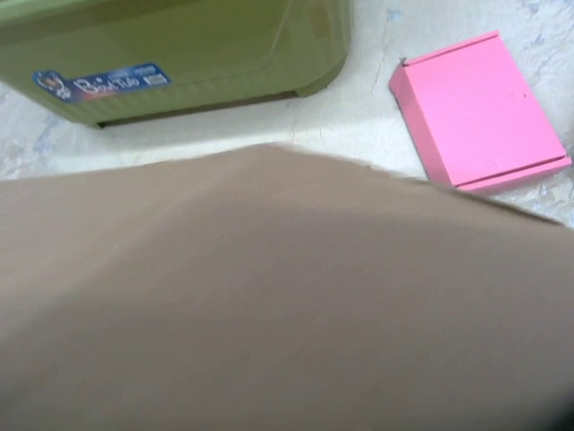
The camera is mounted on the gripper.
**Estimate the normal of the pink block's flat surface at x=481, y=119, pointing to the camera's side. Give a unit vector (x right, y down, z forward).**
x=-0.26, y=-0.31, z=-0.91

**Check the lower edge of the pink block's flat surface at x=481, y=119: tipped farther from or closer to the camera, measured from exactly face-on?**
Closer

